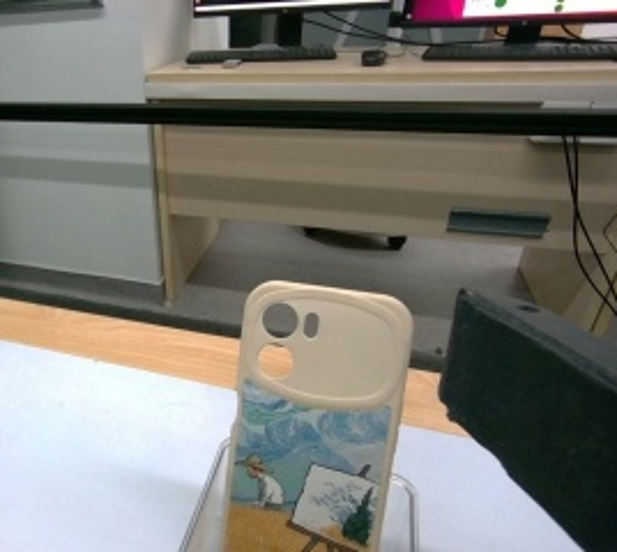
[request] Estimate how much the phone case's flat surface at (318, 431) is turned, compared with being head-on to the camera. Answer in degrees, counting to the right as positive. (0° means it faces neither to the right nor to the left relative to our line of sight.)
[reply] -5
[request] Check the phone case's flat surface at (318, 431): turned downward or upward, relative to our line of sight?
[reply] Downward.
